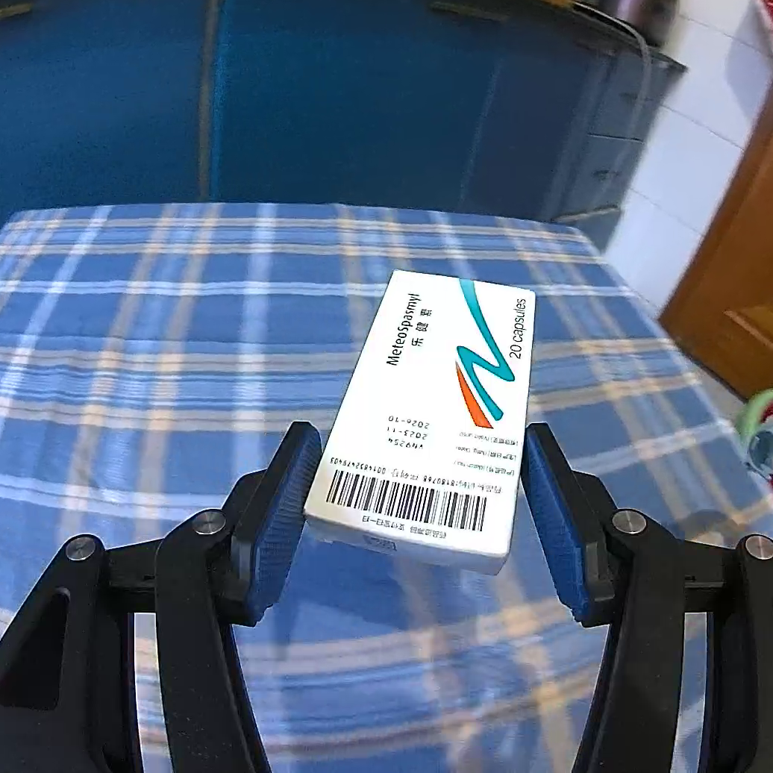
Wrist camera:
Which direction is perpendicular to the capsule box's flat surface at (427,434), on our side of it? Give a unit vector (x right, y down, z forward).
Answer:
x=-0.03, y=-0.55, z=-0.83
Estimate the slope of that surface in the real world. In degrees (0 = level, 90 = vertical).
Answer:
12°
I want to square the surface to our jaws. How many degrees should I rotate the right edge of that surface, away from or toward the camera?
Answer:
turn it 1° toward the camera
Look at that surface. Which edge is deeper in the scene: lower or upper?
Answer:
the upper edge
